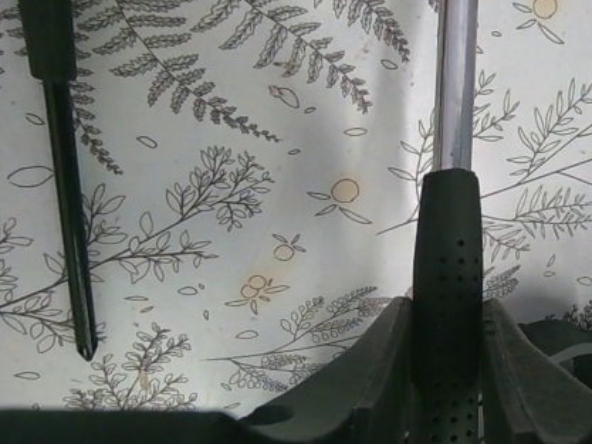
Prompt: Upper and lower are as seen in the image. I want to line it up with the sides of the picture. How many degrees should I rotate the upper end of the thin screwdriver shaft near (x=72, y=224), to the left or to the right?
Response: turn it to the right by 7°

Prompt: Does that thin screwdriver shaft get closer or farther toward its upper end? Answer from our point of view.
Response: closer

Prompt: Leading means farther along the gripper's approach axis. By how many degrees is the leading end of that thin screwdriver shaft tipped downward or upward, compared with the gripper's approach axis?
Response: upward by 61°

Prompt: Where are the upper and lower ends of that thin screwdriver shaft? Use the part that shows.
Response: (x=56, y=83) and (x=89, y=359)

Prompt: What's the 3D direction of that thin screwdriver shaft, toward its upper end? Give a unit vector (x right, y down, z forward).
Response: [0.04, -0.93, -0.36]

